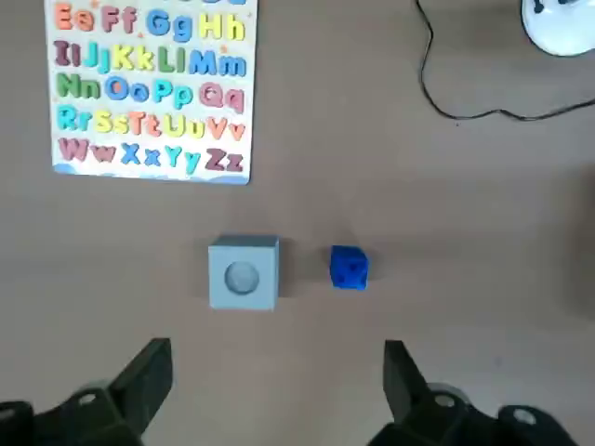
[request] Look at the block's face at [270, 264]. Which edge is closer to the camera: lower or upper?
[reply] Upper
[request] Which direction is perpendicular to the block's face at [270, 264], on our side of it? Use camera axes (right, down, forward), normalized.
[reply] (-0.03, 0.16, -0.99)
